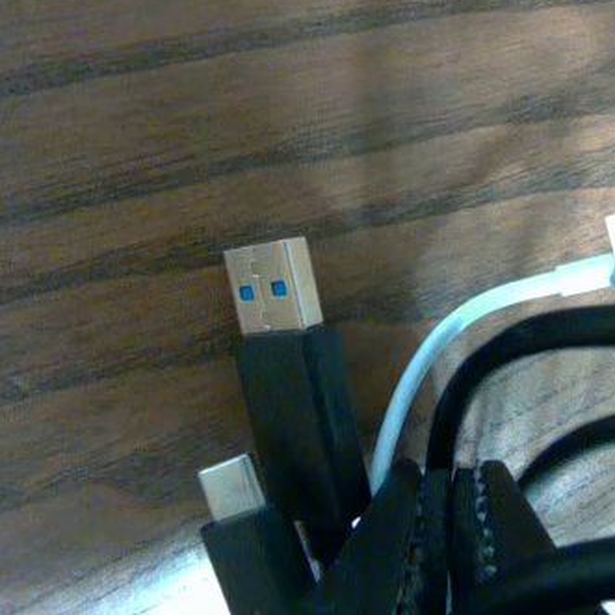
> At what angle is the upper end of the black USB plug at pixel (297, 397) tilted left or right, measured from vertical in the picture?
Left by 13 degrees
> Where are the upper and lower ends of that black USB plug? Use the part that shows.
(261, 244) and (336, 558)
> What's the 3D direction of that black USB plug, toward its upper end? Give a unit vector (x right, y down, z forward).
[-0.23, -0.97, 0.01]
